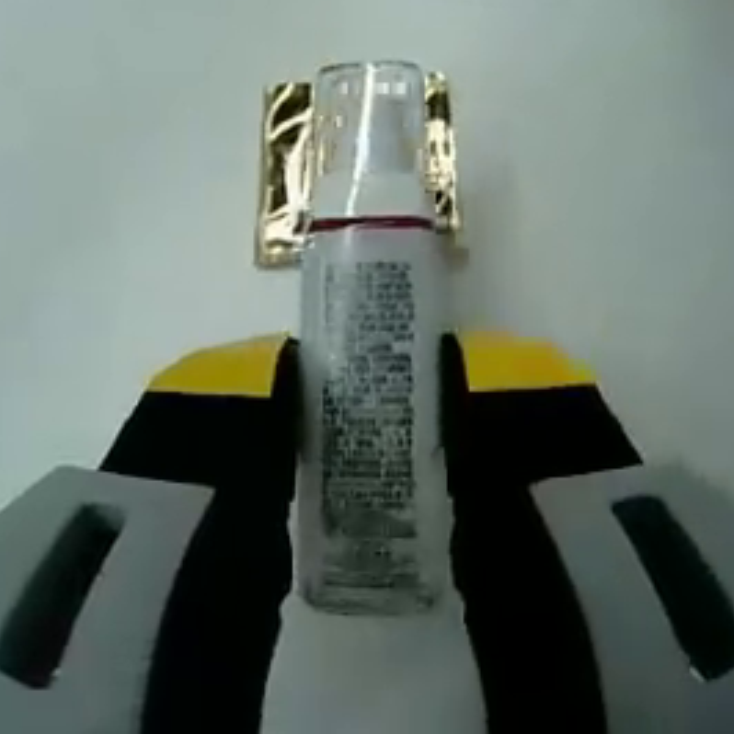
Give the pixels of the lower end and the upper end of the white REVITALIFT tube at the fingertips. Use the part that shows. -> x=375, y=612 and x=368, y=64
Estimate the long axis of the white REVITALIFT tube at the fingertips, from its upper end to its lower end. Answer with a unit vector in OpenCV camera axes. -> x=0.01, y=0.99, z=-0.14
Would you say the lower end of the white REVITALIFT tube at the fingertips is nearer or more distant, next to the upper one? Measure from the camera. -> nearer
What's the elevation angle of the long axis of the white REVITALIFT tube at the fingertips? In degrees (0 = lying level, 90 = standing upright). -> 5 degrees
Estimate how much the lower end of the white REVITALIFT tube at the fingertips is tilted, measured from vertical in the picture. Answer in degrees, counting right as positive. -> 1
